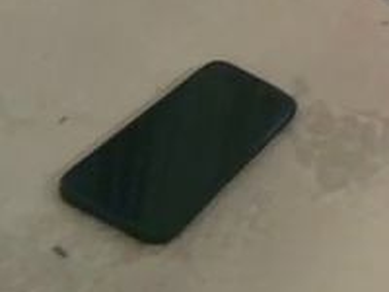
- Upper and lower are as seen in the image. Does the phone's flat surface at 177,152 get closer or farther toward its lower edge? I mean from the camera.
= closer
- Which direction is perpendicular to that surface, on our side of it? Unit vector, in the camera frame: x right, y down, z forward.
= x=0.13, y=-0.64, z=-0.76
